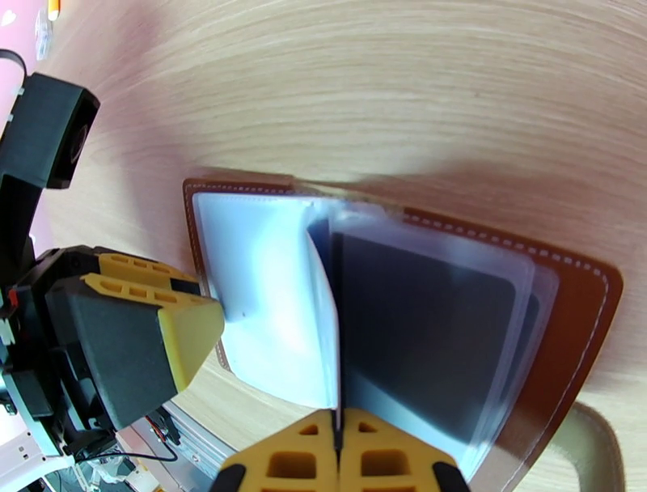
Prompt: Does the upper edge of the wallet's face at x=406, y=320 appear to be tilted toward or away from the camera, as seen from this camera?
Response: Toward the camera.

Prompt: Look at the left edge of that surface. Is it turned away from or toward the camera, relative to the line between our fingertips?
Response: Away from the camera.

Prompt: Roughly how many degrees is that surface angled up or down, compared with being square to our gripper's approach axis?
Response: Up by 6 deg.

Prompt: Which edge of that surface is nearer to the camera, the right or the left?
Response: The right edge.

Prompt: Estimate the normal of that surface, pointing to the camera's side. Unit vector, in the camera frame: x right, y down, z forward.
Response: (-0.51, 0.30, -0.81)

